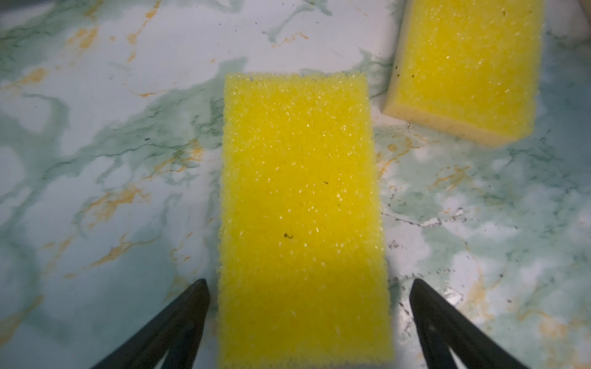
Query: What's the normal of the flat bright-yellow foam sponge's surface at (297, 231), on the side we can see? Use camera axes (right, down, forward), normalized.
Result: [-0.01, -0.11, -0.99]
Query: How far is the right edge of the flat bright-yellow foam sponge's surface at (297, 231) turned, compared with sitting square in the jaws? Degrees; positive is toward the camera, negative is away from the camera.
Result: -2
